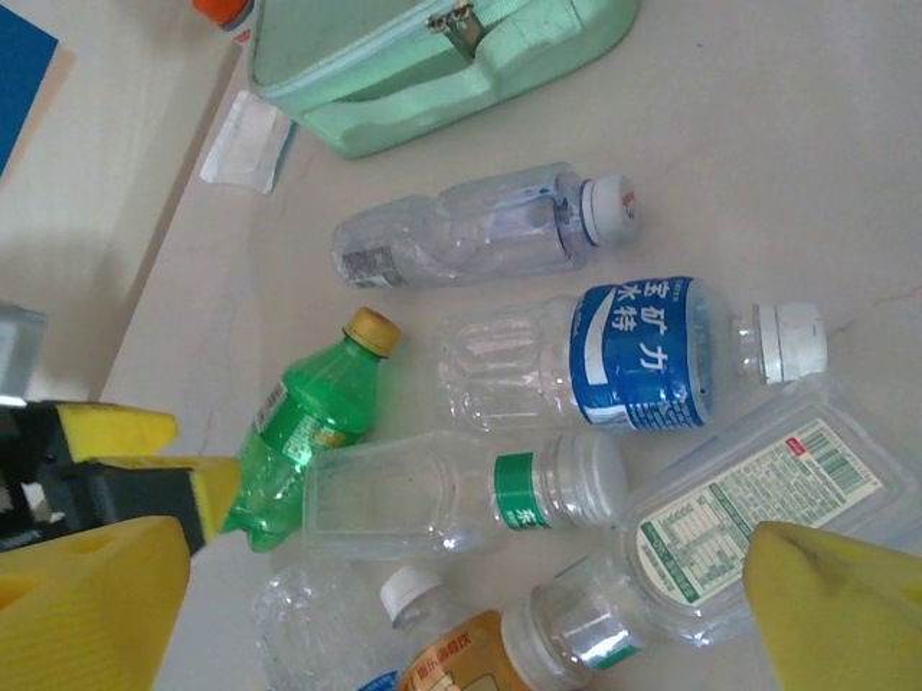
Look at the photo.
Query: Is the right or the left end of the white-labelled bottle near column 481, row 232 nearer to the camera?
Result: the right end
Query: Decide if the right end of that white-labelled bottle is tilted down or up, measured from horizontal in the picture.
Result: up
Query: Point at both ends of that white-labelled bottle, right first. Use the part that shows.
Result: column 635, row 205 and column 332, row 259
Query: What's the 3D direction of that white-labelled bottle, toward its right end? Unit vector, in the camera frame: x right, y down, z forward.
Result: [0.87, -0.06, -0.48]
